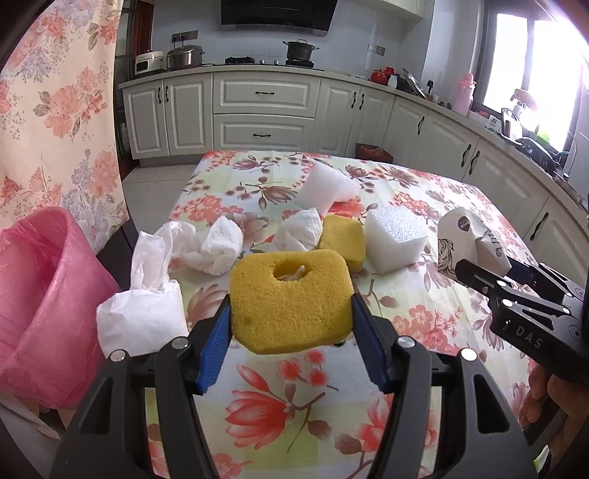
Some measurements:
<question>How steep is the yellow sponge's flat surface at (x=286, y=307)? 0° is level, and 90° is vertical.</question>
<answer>12 degrees</answer>
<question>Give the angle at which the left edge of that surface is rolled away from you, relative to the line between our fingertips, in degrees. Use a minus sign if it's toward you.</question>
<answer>-2</answer>
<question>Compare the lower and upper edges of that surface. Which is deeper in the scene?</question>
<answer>the upper edge</answer>
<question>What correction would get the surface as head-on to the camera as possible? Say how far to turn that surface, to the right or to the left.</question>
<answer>turn it to the left by 2 degrees</answer>
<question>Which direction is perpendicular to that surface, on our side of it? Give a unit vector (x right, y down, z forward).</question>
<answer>x=0.06, y=-0.55, z=-0.83</answer>
